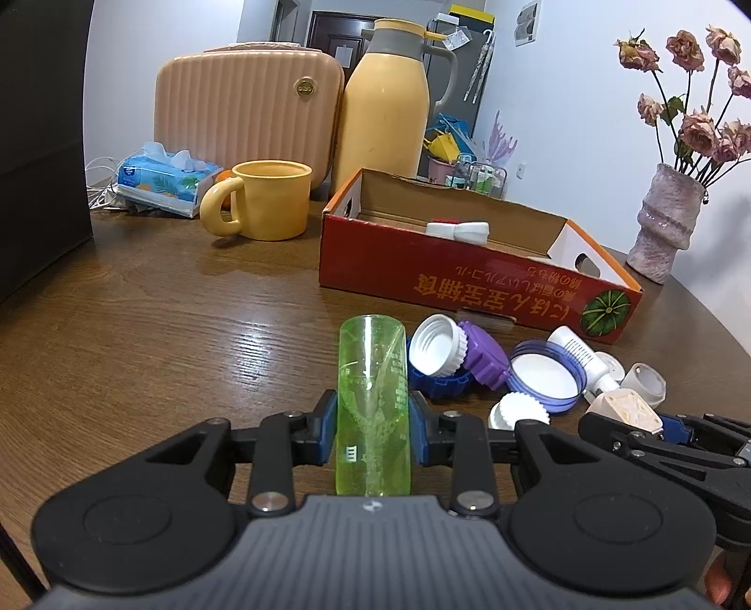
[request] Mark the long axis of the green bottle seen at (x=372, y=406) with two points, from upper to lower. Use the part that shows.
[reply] (x=368, y=314) and (x=377, y=497)
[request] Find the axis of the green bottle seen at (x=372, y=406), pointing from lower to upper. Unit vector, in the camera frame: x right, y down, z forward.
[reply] x=-0.05, y=-0.77, z=0.64
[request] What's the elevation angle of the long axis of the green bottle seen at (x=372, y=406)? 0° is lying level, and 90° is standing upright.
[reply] 17°.
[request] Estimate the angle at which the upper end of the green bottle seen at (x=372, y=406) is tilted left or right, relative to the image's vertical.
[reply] Left by 3°.
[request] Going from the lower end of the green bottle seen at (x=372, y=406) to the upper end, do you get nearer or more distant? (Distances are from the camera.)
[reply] More distant.
